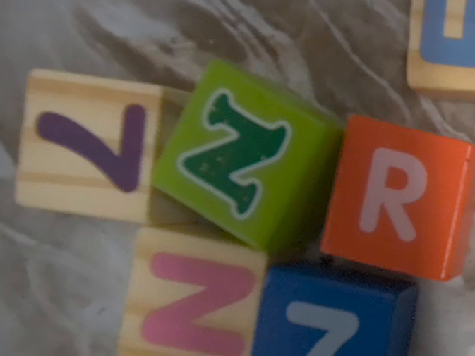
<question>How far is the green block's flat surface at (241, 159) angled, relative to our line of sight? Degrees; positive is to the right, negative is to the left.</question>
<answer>-36</answer>
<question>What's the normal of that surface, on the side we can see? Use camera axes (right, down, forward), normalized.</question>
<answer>[-0.59, -0.03, -0.81]</answer>
